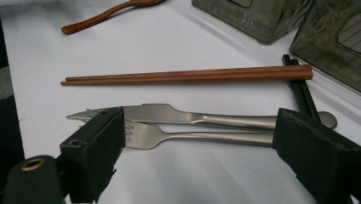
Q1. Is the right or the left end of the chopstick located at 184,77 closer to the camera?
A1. Right.

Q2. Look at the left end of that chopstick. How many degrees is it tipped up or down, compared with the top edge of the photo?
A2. 2° down.

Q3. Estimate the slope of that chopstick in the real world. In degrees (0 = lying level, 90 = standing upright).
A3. 3°.

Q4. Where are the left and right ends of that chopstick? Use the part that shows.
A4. 60,82 and 313,71

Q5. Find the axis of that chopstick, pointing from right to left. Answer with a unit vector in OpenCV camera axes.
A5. (-0.99, 0.02, 0.15)

